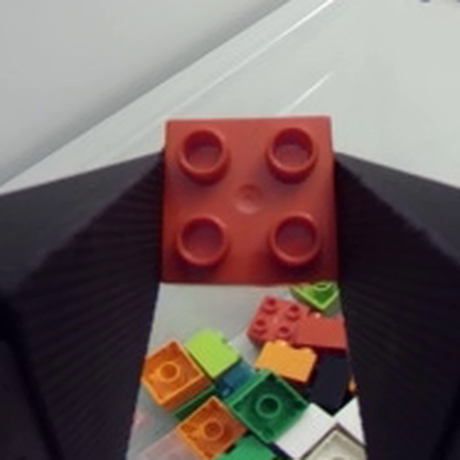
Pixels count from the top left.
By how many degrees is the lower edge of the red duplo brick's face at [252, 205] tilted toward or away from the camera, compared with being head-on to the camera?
4 degrees toward the camera
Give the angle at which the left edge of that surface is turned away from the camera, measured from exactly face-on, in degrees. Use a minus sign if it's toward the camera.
0
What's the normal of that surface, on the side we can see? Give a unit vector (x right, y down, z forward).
(-0.05, -0.03, -1.00)
